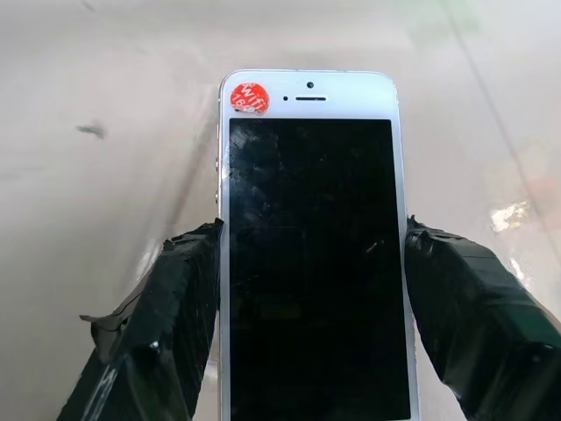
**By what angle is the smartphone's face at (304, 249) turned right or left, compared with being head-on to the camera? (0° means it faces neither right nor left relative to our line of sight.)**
6 degrees right.

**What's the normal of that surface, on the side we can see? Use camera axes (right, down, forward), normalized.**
x=0.04, y=-0.22, z=-0.97

